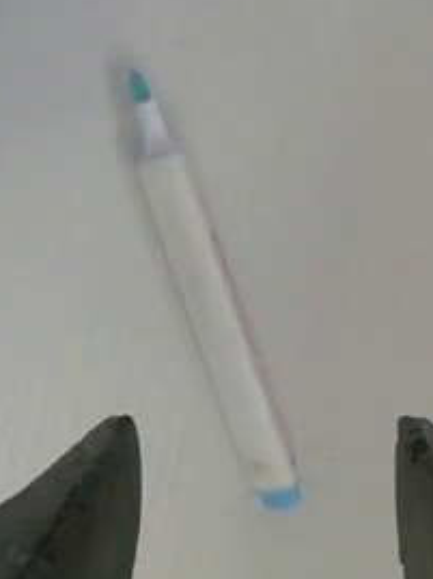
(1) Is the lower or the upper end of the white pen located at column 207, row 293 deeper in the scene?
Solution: Lower.
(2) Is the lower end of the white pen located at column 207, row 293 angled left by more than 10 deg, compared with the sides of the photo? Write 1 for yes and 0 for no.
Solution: 0
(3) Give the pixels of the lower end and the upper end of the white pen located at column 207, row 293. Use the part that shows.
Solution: column 282, row 510 and column 130, row 71
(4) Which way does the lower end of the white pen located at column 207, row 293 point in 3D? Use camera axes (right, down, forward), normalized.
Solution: (0.32, 0.93, 0.18)
